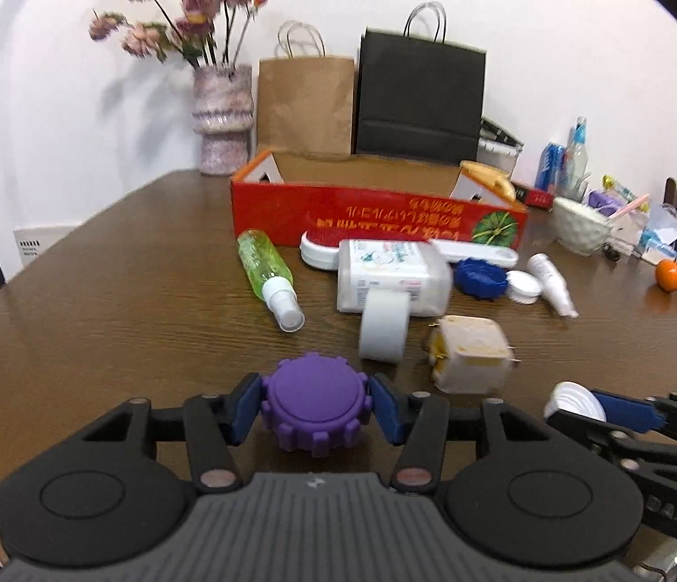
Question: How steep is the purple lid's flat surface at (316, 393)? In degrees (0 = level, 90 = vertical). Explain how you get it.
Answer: Normal (right, down, forward): [0.04, -0.75, -0.65]
Up: [0.08, -0.85, -0.52]
Result: 9°

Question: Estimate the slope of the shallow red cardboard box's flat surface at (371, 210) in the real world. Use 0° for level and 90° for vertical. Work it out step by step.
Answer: Normal (right, down, forward): [0.07, 0.56, -0.82]
Up: [0.08, -0.85, -0.52]
Result: 88°

